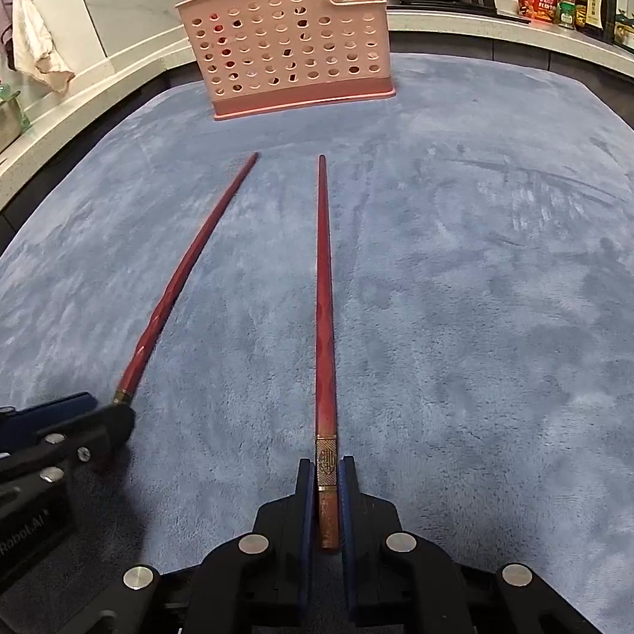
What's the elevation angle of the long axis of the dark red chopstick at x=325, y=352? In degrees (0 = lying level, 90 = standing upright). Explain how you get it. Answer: Ends: upper x=322, y=155; lower x=328, y=550
Axis, lower to upper (right, down, forward): x=0.00, y=-0.78, z=0.63
Up: x=-0.17, y=-0.60, z=-0.78
Result: 2 deg
